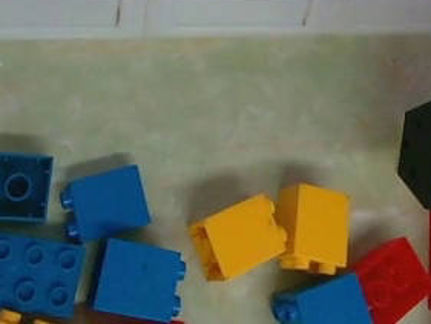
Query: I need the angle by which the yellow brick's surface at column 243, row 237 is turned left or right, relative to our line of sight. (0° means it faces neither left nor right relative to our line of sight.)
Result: right by 19 degrees
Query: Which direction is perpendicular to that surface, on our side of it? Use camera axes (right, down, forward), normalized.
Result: (0.29, -0.18, -0.94)
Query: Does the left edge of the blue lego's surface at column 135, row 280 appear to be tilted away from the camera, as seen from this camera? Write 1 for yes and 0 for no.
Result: 0
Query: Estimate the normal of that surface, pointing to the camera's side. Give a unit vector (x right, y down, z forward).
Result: (0.30, -0.17, -0.94)
